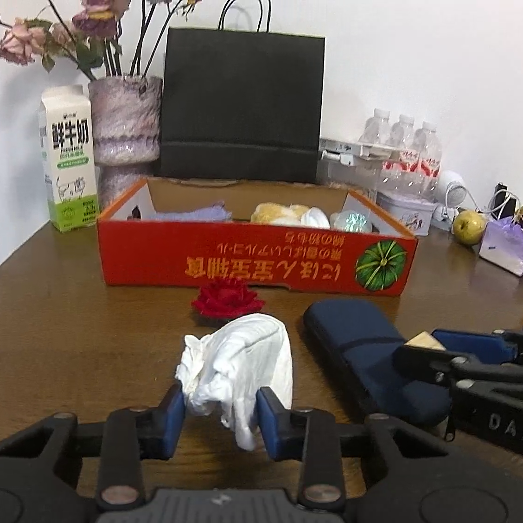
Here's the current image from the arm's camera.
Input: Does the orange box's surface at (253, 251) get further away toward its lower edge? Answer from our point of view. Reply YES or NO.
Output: YES
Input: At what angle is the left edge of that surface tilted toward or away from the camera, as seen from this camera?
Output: Toward the camera by 5°
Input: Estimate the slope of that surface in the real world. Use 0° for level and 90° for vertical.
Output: 88°
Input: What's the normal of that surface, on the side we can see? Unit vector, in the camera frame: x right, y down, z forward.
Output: [0.09, 0.44, -0.89]
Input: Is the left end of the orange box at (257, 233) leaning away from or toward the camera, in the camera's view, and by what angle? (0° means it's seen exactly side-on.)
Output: Away from the camera by 6°
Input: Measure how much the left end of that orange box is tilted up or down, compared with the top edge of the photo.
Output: Up by 6°
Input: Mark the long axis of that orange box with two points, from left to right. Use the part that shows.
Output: (97, 223) and (415, 254)
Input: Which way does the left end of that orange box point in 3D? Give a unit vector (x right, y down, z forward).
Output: [-0.99, -0.10, 0.06]
